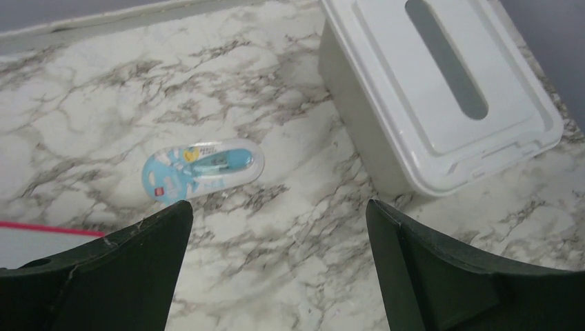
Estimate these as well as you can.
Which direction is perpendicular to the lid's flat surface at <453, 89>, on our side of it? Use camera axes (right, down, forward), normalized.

x=0.13, y=-0.26, z=-0.96

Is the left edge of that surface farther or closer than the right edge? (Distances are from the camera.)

Closer.

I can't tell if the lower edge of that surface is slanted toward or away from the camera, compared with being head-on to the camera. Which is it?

Toward.

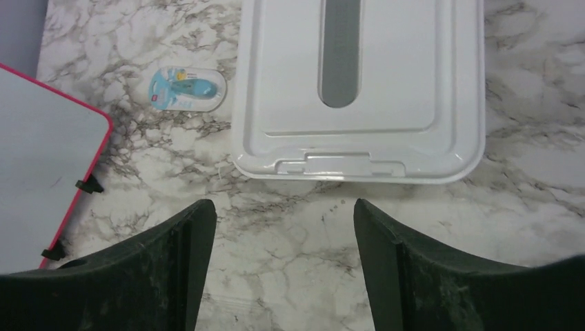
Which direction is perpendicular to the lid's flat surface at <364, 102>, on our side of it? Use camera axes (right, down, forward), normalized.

x=-0.38, y=-0.10, z=-0.92

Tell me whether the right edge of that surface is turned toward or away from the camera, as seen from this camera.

Toward.

